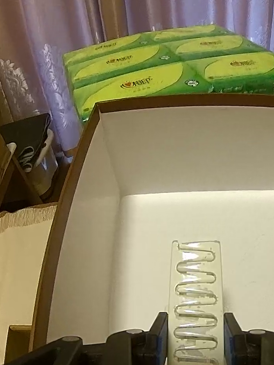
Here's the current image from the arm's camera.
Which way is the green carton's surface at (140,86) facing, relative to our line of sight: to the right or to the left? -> left
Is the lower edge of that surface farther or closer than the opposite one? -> closer
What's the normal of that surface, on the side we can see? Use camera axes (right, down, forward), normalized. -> [-0.14, -0.68, -0.72]
